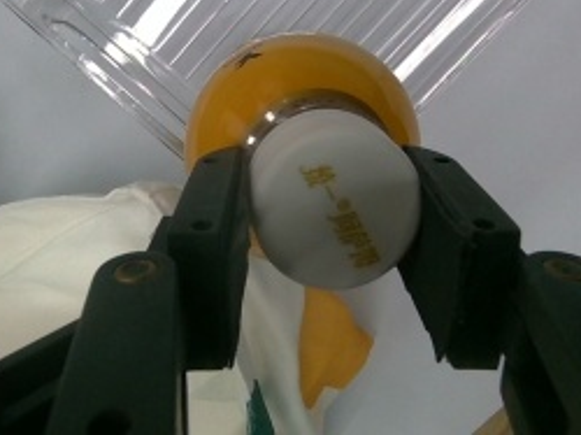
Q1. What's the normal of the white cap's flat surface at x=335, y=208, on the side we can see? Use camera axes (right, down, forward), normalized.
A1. [0.04, 0.26, -0.96]

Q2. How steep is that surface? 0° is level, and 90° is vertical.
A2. 4 deg

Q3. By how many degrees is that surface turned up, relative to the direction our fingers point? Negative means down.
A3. 9

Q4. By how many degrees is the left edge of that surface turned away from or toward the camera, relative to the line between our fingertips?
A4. 0 deg

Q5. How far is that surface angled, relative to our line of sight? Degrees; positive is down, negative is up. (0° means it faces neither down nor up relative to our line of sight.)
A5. 14

